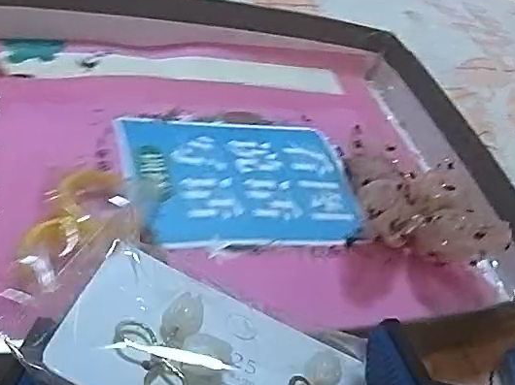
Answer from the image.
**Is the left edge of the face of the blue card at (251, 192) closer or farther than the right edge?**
closer

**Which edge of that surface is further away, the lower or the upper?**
the upper edge

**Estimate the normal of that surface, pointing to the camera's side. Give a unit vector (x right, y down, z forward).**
x=0.36, y=-0.67, z=-0.65

